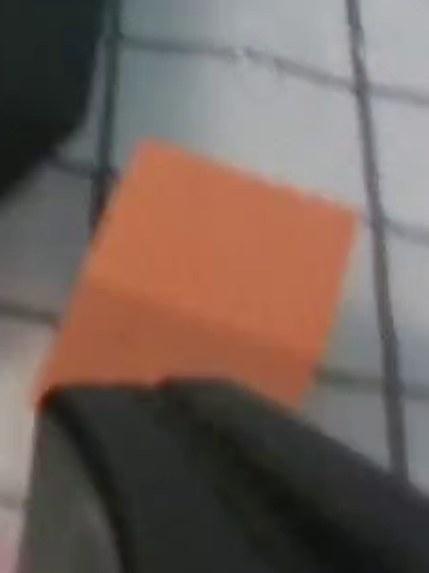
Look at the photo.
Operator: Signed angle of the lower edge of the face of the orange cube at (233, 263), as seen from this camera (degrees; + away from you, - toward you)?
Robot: -44
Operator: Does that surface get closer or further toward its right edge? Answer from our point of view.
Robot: further
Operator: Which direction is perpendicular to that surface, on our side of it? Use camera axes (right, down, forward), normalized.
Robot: x=0.28, y=-0.65, z=-0.71
